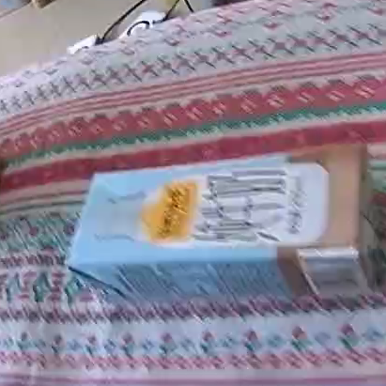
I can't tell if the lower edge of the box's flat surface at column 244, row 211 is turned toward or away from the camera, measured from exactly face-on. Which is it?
Toward.
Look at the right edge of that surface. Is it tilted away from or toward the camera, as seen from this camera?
Toward.
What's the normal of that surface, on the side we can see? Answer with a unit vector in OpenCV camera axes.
(-0.40, -0.55, -0.73)
